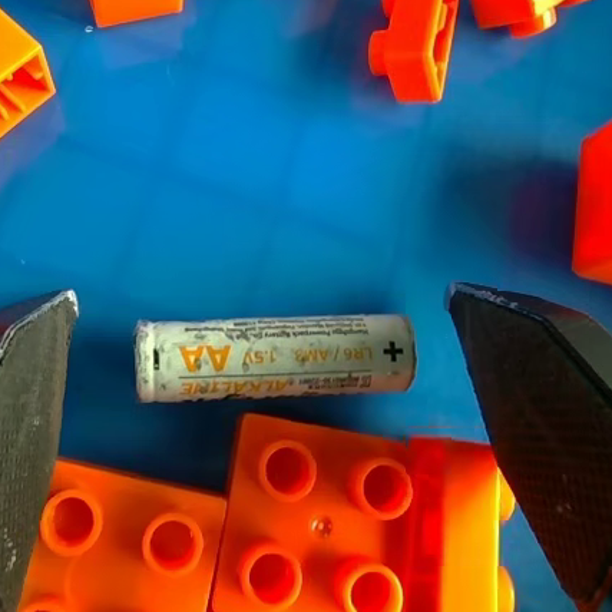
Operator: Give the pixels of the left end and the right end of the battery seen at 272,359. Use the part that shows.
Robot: 135,367 and 415,349
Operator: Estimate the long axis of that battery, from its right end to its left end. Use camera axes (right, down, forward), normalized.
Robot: [-0.96, 0.06, -0.26]
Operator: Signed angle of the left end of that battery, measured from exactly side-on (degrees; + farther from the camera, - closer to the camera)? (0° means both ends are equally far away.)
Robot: -12
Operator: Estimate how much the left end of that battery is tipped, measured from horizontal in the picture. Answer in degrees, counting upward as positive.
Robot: -4
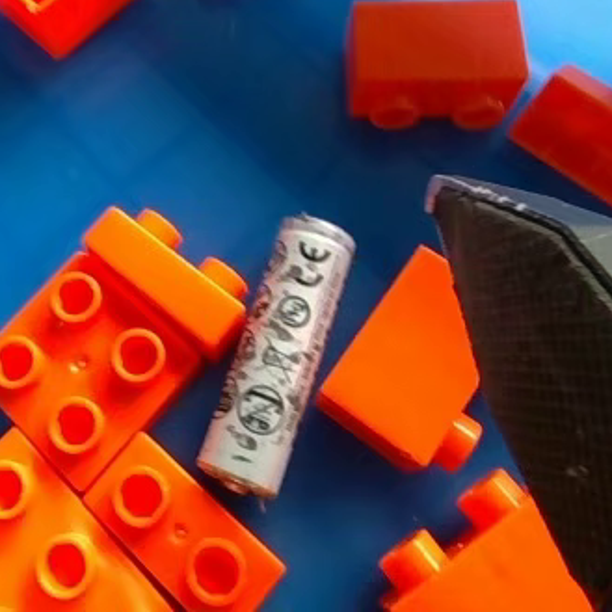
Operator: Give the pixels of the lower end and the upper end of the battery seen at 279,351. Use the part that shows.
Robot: 236,490 and 320,219
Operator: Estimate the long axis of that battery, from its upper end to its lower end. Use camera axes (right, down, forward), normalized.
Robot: [-0.29, 0.91, -0.29]
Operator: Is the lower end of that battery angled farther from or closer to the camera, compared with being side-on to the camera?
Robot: closer to the camera
